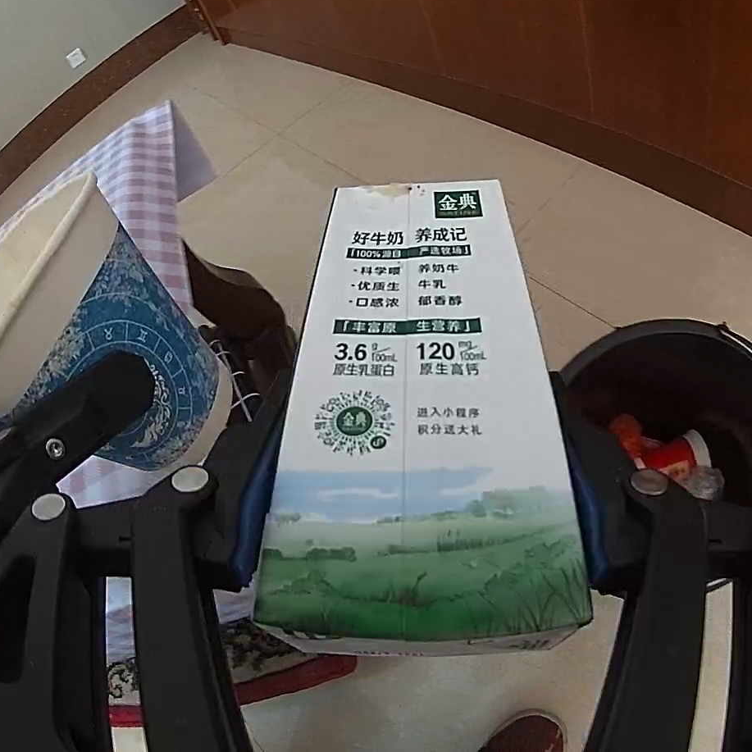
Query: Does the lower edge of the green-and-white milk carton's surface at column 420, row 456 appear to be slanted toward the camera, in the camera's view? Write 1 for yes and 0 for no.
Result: 1
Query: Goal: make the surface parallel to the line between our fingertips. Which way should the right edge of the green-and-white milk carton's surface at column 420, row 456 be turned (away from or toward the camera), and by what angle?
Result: Turn it 4 deg away from the camera.
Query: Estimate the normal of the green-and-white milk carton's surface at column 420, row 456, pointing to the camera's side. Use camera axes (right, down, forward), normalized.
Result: x=-0.12, y=-0.55, z=-0.83
